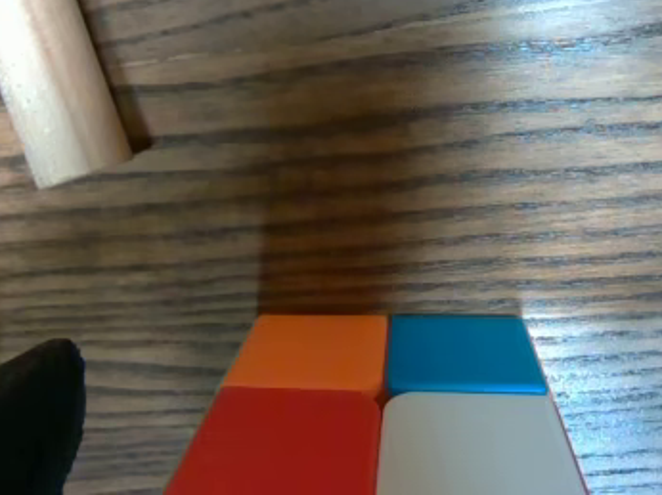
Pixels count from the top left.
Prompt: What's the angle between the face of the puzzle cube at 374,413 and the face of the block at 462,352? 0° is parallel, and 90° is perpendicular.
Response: 1 degree

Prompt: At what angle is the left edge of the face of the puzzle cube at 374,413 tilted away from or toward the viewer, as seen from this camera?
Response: 2 degrees away

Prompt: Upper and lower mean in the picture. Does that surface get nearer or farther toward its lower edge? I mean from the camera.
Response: nearer

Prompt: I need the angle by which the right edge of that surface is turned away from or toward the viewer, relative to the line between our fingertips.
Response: 1 degree toward

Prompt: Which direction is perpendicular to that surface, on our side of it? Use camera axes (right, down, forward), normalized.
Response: [-0.03, -0.94, -0.34]

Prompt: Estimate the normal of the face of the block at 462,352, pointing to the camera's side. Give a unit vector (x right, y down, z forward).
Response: [-0.02, -0.94, -0.33]

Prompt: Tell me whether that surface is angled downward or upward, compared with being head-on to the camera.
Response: up

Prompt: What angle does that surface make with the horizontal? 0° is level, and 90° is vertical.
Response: 90 degrees

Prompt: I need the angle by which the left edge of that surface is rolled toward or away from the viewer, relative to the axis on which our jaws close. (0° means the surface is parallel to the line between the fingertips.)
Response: 1 degree away

